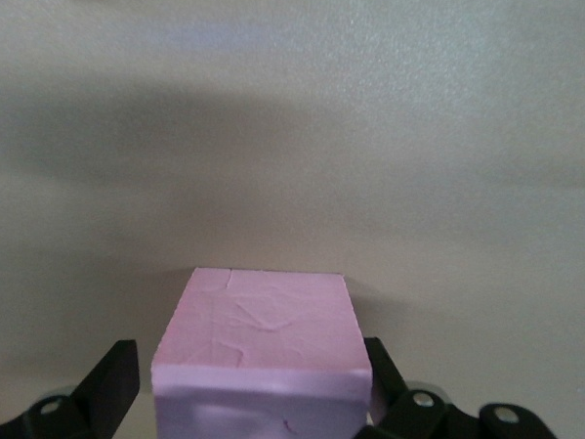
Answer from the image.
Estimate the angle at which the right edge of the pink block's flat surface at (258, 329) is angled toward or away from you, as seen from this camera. 3° away
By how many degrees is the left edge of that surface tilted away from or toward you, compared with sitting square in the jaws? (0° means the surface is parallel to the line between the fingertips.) 4° toward
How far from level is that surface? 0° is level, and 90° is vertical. 88°
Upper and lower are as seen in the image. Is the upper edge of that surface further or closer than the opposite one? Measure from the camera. Further
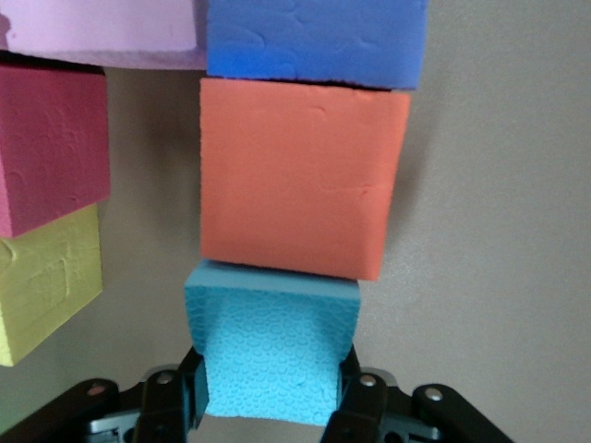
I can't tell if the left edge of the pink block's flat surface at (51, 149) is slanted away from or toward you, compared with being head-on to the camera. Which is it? Toward
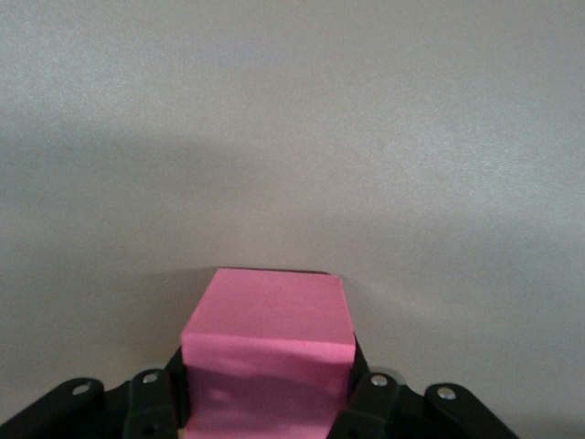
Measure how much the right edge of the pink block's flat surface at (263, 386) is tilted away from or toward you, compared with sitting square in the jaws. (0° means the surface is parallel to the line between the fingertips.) 0°
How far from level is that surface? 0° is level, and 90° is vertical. 10°
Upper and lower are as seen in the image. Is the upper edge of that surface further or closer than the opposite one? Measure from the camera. Closer
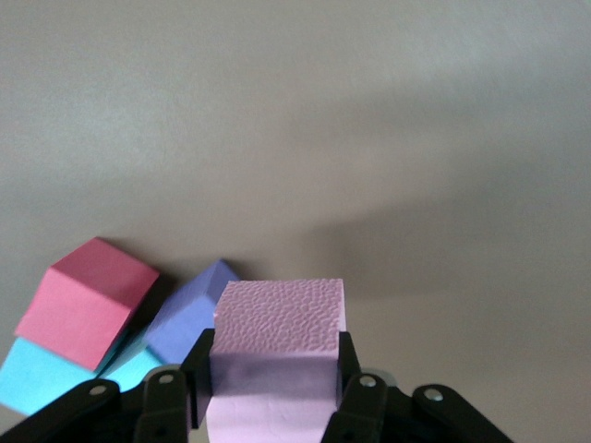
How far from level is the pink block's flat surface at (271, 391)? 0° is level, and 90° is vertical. 5°
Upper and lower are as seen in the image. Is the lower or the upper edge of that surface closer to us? Upper
